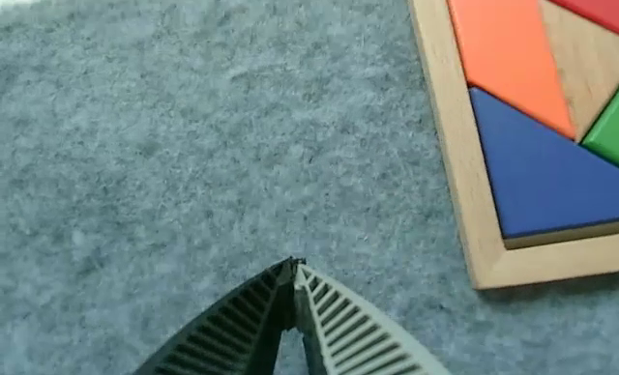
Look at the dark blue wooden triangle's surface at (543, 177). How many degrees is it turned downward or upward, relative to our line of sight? 12° upward
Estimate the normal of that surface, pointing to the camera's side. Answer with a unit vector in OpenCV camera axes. (-0.14, -0.18, -0.97)
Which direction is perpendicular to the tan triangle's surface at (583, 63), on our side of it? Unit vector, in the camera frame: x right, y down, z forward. (-0.13, -0.20, -0.97)
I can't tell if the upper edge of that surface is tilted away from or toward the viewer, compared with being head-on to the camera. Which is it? Away from the viewer
